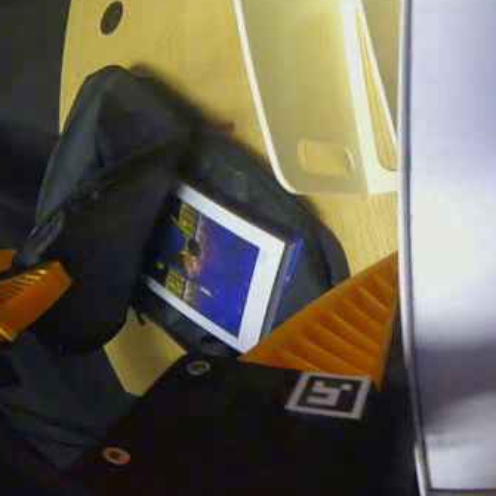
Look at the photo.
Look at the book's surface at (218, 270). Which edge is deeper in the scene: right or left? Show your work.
Normal (right, down, forward): (-0.62, 0.23, -0.75)
Result: the left edge
